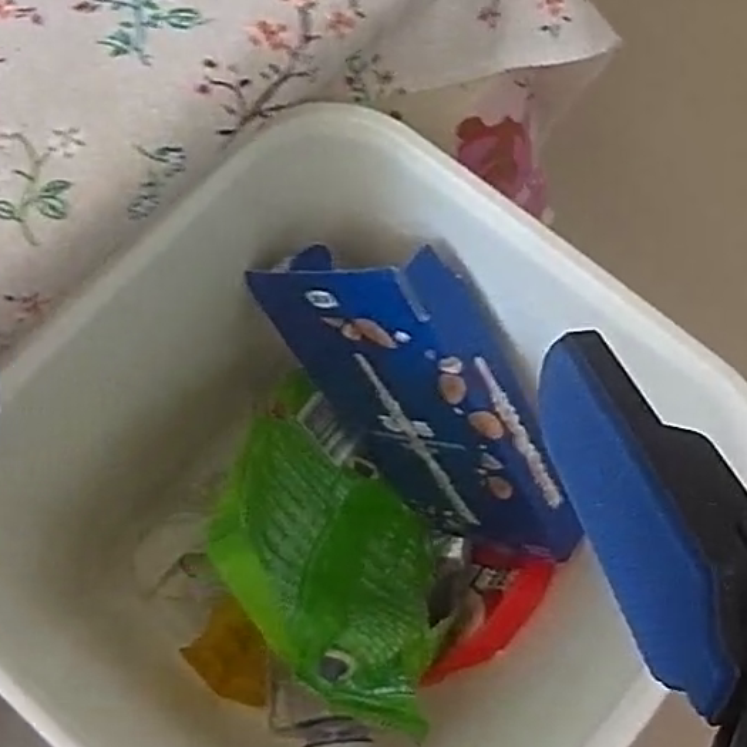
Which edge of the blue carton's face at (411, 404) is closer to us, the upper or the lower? Upper.
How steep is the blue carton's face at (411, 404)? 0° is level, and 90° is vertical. 78 deg.
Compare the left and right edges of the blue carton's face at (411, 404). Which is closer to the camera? Right.
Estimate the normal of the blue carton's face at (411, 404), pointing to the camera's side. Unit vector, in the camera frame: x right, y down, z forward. x=-0.51, y=0.71, z=-0.48
